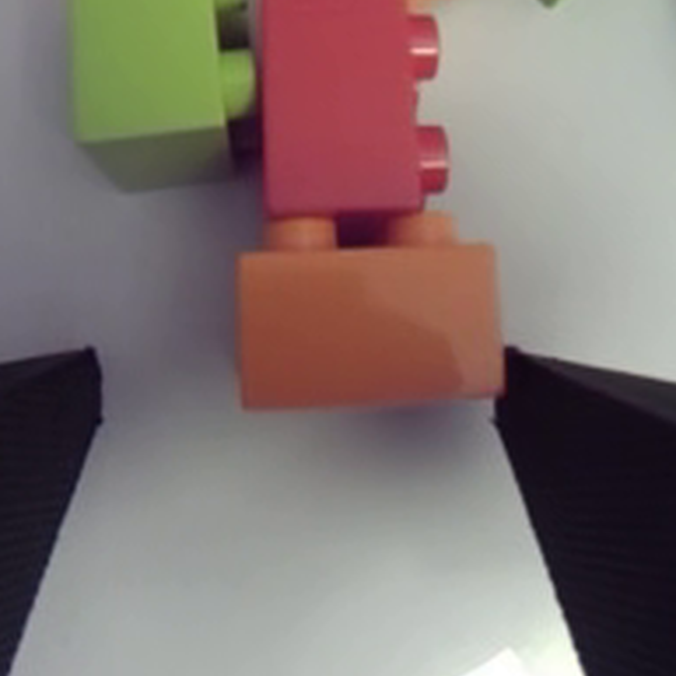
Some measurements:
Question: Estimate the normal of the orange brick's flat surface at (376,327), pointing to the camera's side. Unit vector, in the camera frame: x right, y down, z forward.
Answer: x=0.07, y=0.04, z=-1.00

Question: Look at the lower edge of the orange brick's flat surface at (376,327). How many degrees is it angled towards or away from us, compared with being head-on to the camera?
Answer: away from us by 1°

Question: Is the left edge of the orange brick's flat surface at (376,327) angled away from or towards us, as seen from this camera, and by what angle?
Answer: towards us by 7°

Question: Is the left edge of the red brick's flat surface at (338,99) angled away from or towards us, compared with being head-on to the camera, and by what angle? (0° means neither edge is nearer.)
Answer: towards us by 4°

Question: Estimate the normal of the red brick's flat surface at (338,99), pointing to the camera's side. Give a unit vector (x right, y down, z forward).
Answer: x=0.06, y=-0.01, z=-1.00

